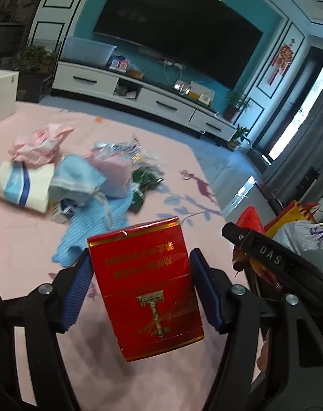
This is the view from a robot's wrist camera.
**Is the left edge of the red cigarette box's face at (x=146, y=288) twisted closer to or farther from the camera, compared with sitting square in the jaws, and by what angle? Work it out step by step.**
Normal (right, down, forward): [0.18, -0.23, -0.96]
Line between the fingertips: [0.99, 0.01, 0.12]
Result: closer to the camera by 4 degrees

